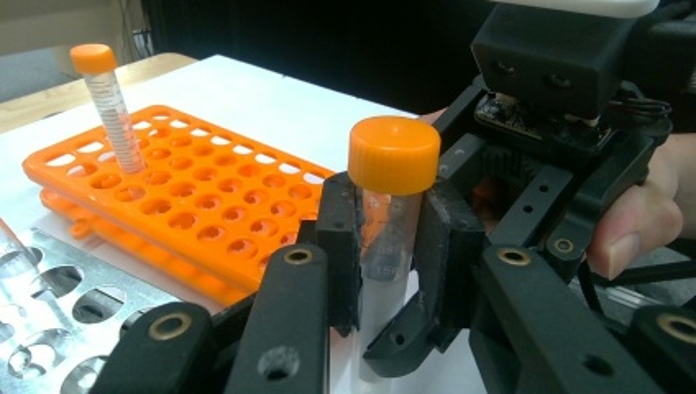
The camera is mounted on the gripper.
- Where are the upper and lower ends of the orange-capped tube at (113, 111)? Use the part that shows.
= (89, 44) and (133, 172)
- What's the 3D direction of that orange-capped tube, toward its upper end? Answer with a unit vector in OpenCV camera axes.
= (0.10, -0.77, -0.63)
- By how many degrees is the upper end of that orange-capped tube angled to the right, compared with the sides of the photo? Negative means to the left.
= -19
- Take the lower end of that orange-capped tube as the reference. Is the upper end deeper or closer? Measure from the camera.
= Closer.
